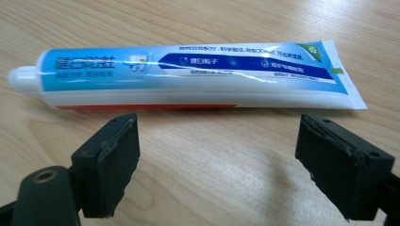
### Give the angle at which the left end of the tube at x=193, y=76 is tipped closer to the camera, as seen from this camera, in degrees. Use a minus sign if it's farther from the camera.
6

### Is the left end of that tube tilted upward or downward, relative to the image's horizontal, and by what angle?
2° downward

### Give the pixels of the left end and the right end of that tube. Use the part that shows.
x=8, y=83 and x=371, y=71

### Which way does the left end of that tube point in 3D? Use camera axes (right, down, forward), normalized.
[-1.00, 0.05, -0.09]

